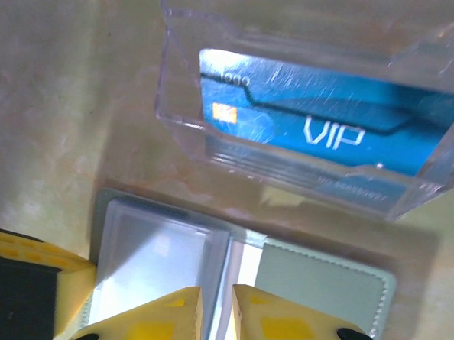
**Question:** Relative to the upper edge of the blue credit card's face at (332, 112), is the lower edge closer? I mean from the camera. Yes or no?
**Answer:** No.

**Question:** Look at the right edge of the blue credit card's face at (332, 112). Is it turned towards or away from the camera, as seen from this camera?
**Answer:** Towards the camera.

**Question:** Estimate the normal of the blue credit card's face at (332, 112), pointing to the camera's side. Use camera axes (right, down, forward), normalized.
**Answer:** (-0.40, 0.63, -0.67)

